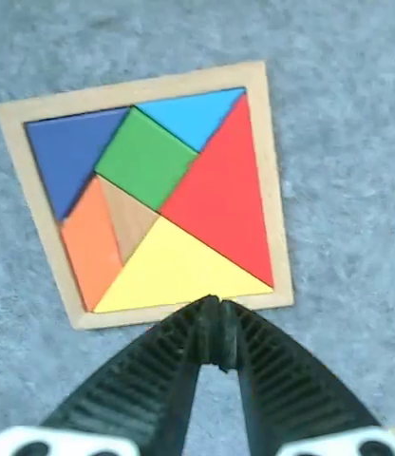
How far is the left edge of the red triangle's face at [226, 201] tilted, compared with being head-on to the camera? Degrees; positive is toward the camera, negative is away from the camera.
-3

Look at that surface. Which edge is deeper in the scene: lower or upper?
Lower

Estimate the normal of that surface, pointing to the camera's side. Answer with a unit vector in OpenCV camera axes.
x=-0.11, y=0.36, z=-0.93

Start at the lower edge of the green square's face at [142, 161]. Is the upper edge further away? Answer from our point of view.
Nope

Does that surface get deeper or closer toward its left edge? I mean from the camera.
Deeper

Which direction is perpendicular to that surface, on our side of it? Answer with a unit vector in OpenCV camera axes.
x=-0.15, y=0.35, z=-0.93

